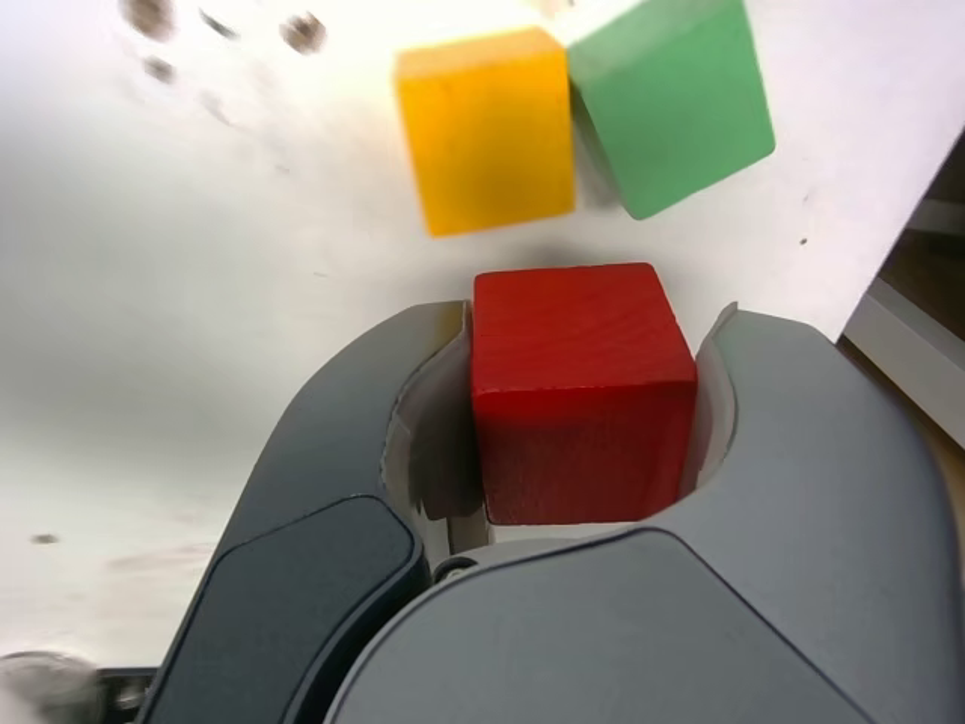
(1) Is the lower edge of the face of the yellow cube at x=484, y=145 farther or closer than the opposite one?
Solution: Farther
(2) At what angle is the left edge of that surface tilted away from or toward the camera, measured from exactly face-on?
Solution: Toward the camera by 7°
